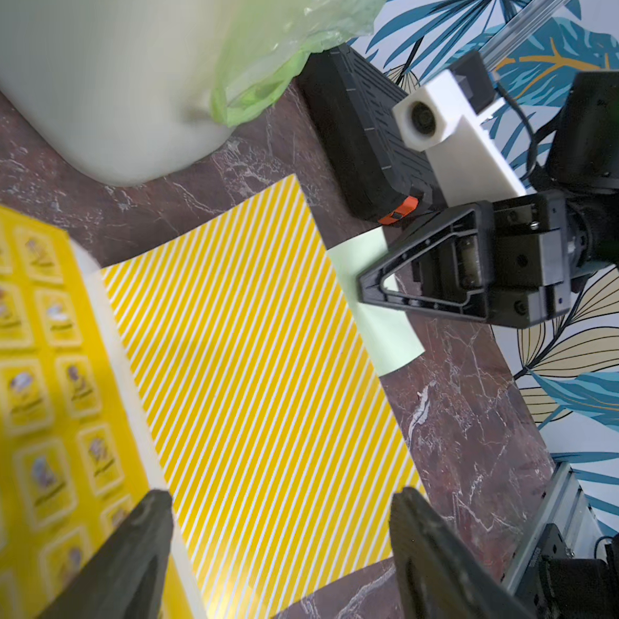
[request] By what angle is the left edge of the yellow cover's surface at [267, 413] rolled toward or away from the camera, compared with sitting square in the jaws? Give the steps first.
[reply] Normal (right, down, forward): [-0.03, -0.21, -0.98]
Line between the fingertips: [1.00, -0.01, 0.08]
Result: away by 6 degrees
